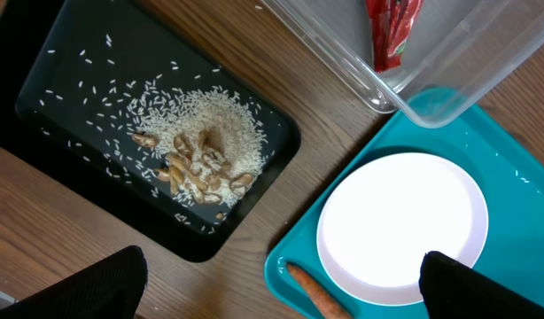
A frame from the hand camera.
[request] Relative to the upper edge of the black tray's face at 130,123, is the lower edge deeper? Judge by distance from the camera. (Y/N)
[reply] Y
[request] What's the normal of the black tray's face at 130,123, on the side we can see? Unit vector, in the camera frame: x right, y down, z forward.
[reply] x=-0.04, y=0.26, z=-0.96
